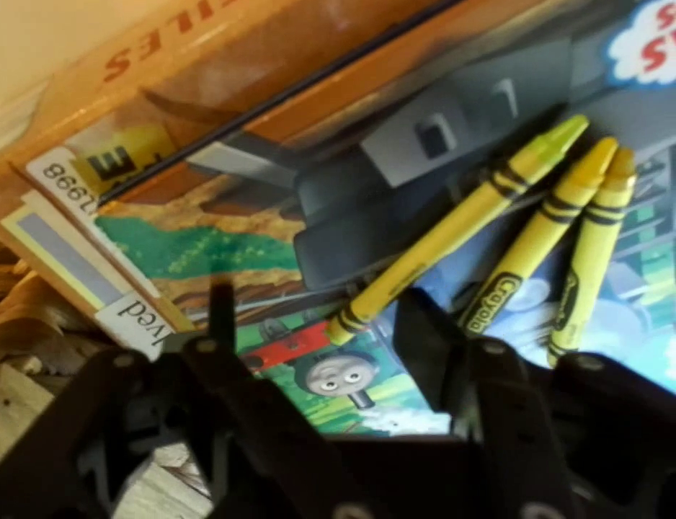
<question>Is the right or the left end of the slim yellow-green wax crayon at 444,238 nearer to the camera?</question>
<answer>the right end</answer>
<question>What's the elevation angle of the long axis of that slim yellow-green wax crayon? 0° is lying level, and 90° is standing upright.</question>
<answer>1°</answer>
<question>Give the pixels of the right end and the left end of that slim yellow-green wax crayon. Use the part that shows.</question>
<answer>584,117 and 327,337</answer>
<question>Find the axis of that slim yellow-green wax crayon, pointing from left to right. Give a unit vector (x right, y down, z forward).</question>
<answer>x=0.64, y=-0.64, z=-0.43</answer>
